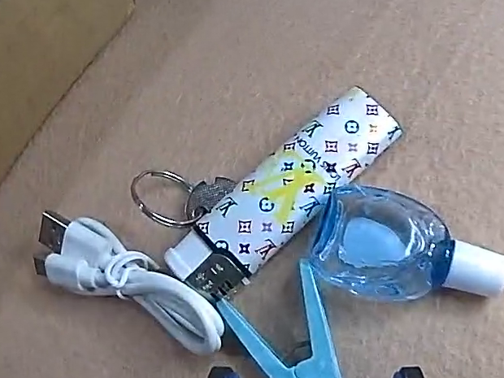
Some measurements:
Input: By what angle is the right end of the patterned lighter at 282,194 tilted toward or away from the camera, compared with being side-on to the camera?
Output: 8° away from the camera
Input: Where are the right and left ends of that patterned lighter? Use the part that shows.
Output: 380,103 and 187,288
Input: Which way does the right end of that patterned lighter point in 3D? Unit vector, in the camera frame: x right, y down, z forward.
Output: (0.72, -0.69, 0.09)
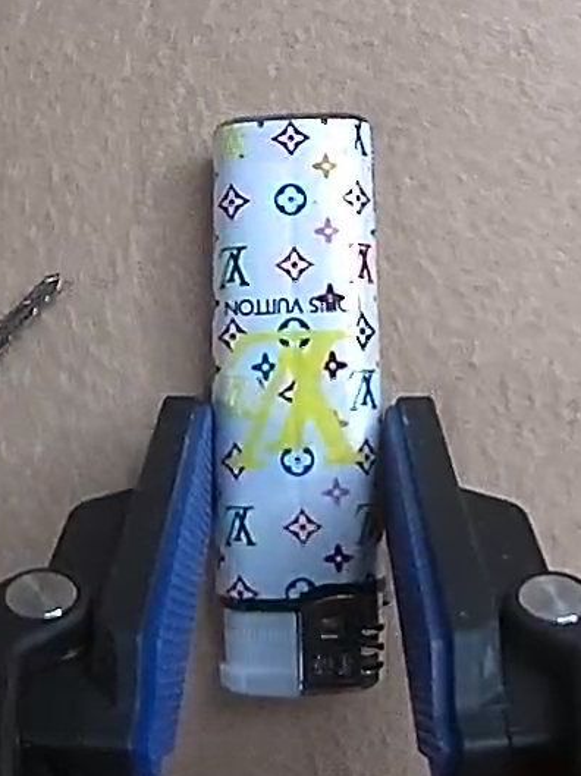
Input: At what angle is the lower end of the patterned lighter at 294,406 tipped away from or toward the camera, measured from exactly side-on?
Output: 1° toward the camera
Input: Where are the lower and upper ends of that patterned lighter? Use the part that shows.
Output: 305,695 and 284,115
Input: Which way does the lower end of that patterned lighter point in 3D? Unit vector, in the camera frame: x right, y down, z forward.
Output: (0.04, 1.00, -0.04)
